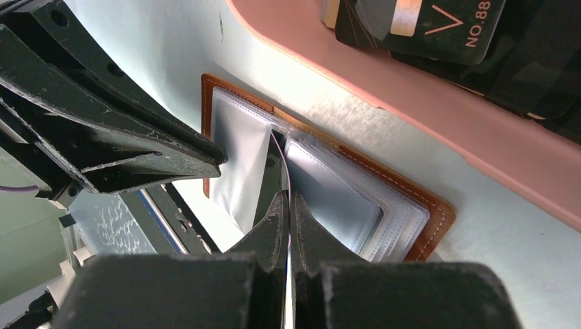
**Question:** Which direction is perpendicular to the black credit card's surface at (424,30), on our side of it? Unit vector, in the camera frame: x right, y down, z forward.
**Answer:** x=-0.73, y=0.26, z=-0.63

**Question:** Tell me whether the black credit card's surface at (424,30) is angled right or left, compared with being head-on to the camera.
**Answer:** Left.

